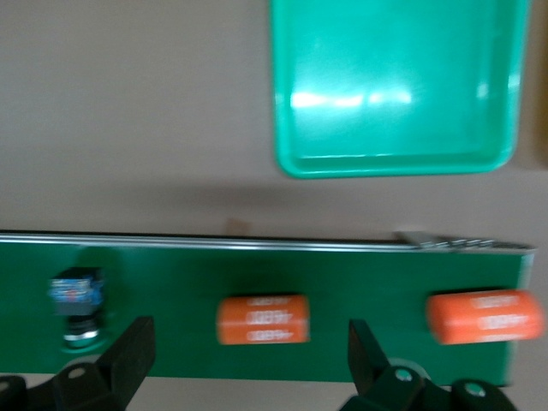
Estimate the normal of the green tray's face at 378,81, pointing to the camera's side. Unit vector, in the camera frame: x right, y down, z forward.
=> (-0.03, 0.19, -0.98)
